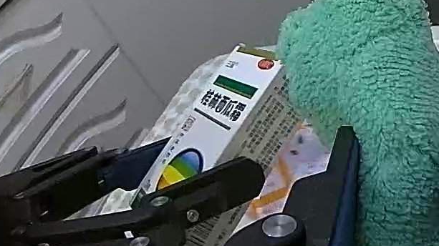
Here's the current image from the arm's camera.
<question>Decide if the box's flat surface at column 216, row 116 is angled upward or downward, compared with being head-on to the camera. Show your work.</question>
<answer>Normal (right, down, forward): (-0.66, -0.50, -0.56)
Result: Upward.</answer>
